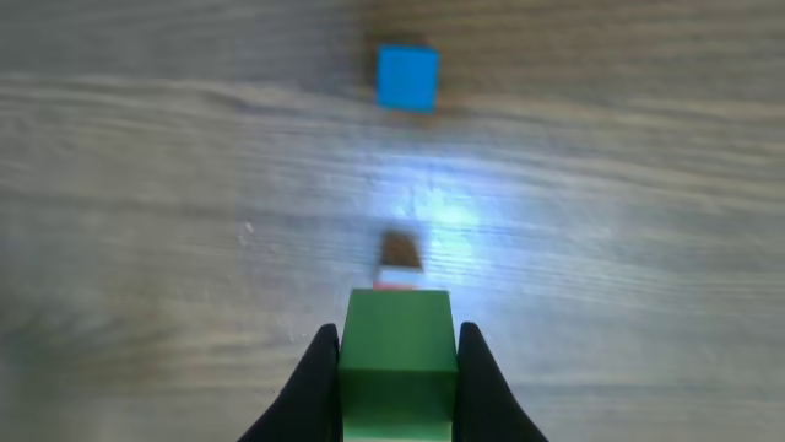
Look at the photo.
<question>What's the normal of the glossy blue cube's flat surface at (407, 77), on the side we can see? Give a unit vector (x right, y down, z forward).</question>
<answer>(-0.17, 0.31, -0.94)</answer>
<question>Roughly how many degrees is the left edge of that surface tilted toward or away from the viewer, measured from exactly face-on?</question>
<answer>Away from the viewer by 8°.</answer>
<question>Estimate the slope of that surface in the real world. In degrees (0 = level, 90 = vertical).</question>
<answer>3°.</answer>
